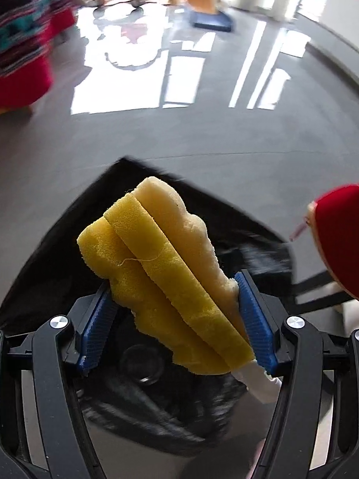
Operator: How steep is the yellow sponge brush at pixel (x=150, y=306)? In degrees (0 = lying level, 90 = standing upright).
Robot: 16°
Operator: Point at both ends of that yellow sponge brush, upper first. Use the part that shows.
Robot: (x=87, y=226) and (x=219, y=380)
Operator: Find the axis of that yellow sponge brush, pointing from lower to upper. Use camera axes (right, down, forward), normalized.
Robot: [-0.62, -0.78, -0.05]
